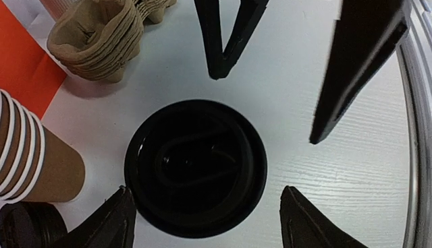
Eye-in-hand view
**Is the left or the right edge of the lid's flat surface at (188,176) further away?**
The left edge.

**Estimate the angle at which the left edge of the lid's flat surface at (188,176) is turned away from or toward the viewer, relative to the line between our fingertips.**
5° away from the viewer.

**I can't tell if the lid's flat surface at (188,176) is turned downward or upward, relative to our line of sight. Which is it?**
Upward.

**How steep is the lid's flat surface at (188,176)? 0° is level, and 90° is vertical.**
2°.

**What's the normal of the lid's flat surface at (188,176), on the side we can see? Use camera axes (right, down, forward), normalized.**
x=-0.07, y=-0.37, z=-0.93

